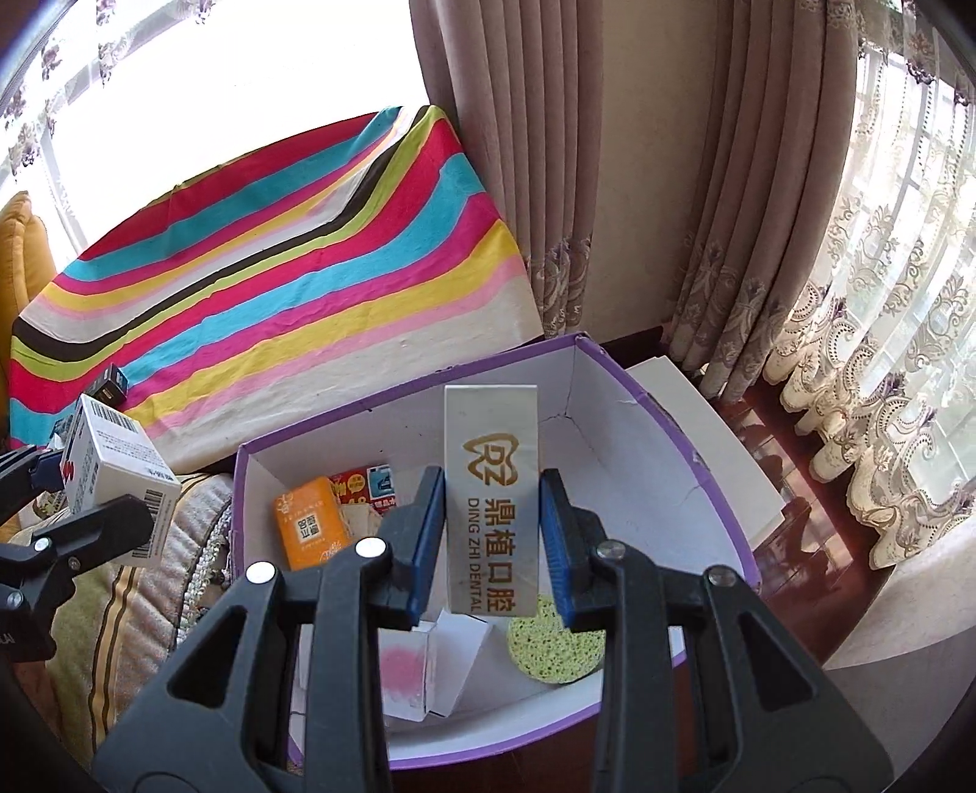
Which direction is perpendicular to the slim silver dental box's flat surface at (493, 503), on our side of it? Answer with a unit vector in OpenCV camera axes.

(-0.02, -0.26, -0.97)

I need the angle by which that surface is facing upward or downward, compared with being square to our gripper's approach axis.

33 degrees upward.

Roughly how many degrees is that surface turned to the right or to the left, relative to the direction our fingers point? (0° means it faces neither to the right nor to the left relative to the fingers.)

1 degree to the left.

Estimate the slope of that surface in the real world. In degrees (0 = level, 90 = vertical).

23 degrees.

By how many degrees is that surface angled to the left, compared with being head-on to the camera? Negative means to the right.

0

